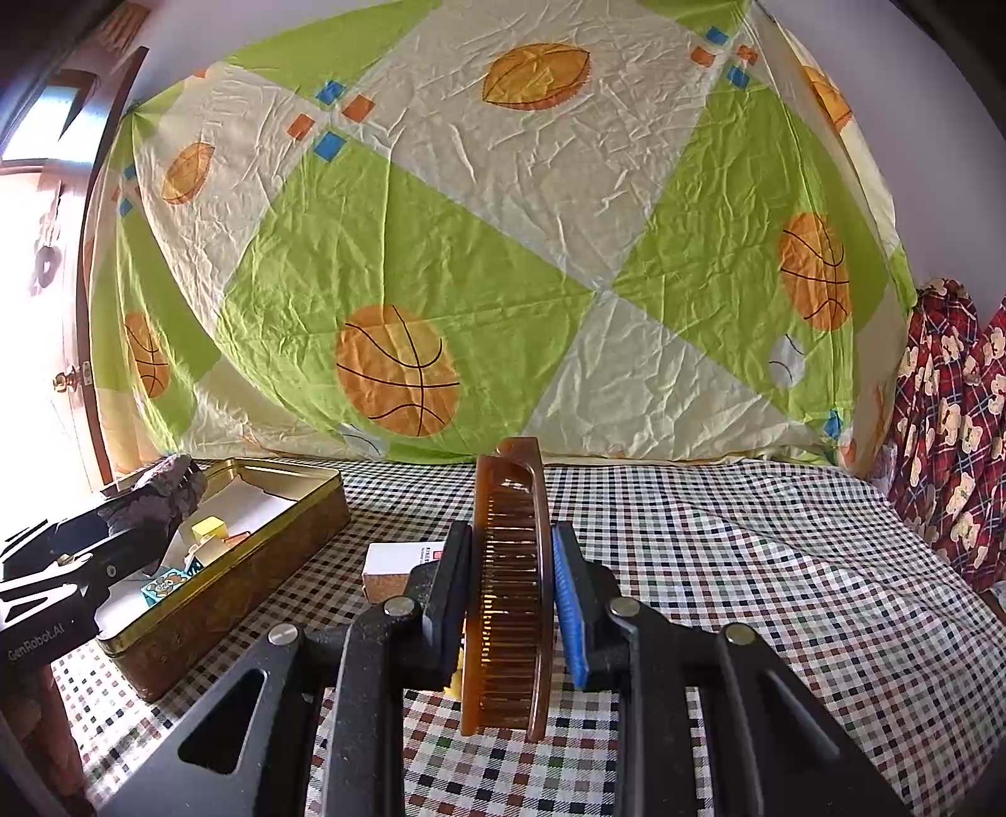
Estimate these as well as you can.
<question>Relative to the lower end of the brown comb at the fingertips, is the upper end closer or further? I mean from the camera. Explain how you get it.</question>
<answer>Ends: upper 517,436; lower 505,741
Axis, lower to upper (right, down, forward): [0.05, -0.77, 0.64]
Result: further</answer>
